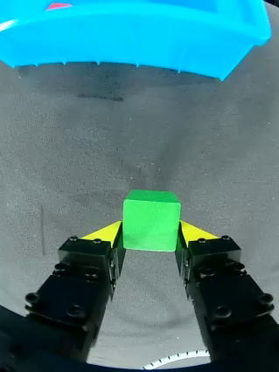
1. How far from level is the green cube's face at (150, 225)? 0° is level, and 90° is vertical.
2 degrees
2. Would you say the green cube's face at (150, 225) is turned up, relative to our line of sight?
No
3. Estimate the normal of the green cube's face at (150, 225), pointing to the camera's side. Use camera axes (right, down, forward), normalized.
(-0.11, 0.14, -0.98)
